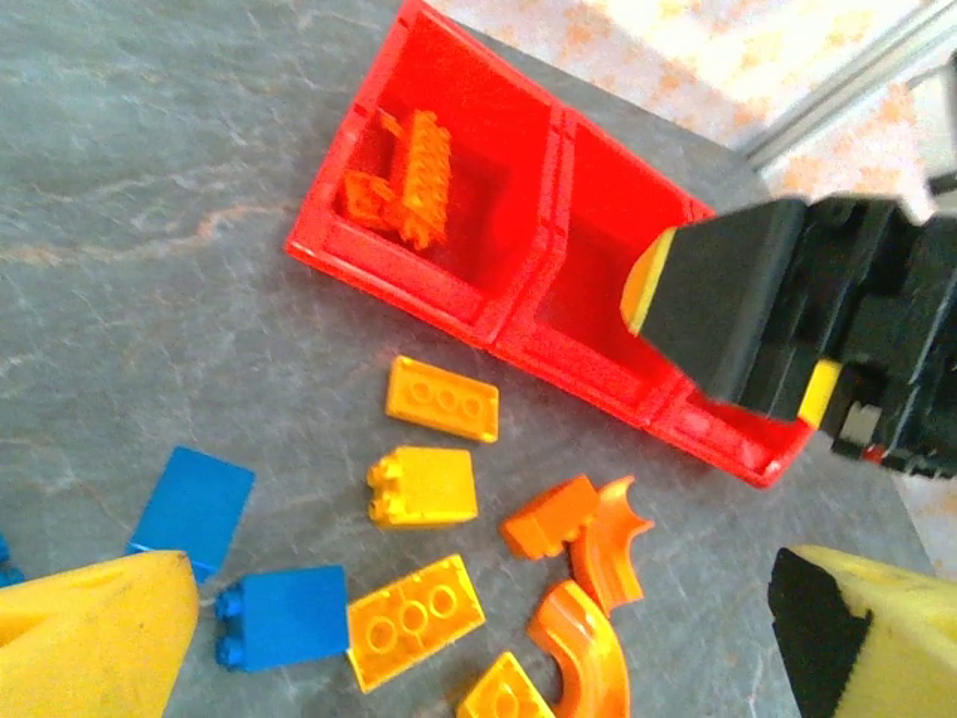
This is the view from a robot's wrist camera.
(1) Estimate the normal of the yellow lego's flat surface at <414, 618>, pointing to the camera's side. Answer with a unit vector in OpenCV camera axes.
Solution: (0.54, -0.39, -0.74)
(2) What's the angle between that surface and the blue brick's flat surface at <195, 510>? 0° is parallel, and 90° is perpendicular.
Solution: 2 degrees
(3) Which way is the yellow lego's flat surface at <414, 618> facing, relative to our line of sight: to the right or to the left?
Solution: right
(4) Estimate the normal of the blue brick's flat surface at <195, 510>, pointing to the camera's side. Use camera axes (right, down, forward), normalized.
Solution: (0.54, -0.42, -0.73)
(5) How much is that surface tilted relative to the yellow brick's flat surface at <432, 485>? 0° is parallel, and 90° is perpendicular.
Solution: 2 degrees
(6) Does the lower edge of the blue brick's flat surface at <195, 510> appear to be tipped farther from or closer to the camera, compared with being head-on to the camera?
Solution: closer
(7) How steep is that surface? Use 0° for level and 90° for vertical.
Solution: 0 degrees
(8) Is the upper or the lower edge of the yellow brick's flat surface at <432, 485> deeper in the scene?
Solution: upper
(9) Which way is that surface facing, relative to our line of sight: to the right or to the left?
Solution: right
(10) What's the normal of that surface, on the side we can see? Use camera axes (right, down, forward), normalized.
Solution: (0.52, -0.40, -0.75)
